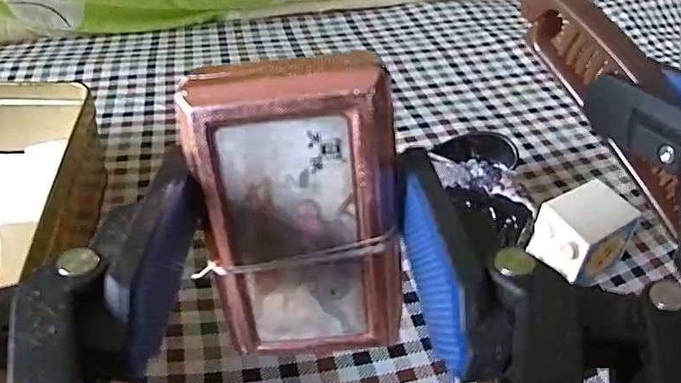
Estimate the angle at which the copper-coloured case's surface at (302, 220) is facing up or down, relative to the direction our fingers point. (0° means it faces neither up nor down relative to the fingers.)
6 degrees up
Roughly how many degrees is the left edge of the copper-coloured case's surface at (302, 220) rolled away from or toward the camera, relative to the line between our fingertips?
0 degrees
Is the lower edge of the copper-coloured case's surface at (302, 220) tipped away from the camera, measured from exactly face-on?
yes
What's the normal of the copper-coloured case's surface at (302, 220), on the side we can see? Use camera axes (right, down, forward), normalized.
[0.10, 0.46, -0.88]
